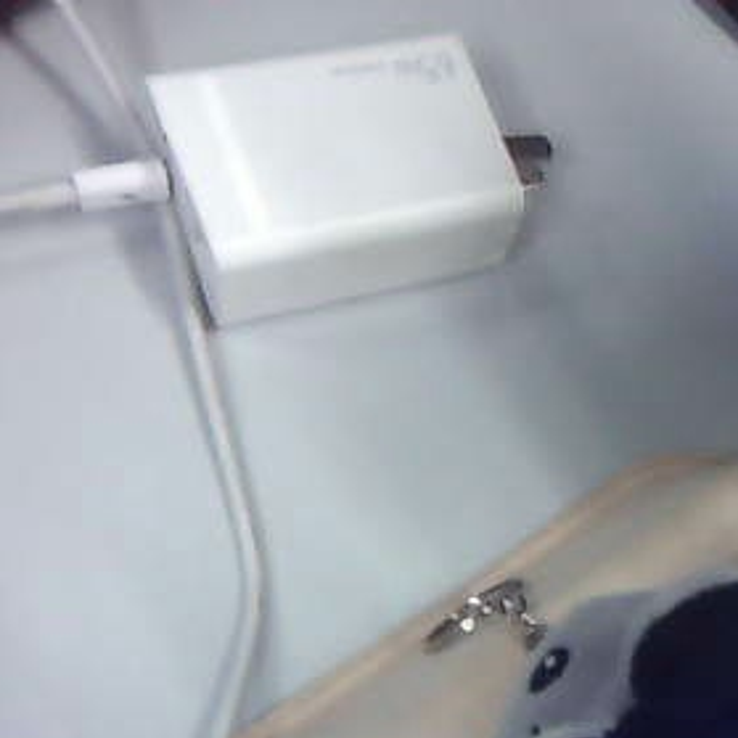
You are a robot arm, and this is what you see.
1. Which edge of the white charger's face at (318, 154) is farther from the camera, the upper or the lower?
The upper edge.
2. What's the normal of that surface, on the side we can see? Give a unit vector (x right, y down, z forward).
x=0.12, y=-0.38, z=-0.92
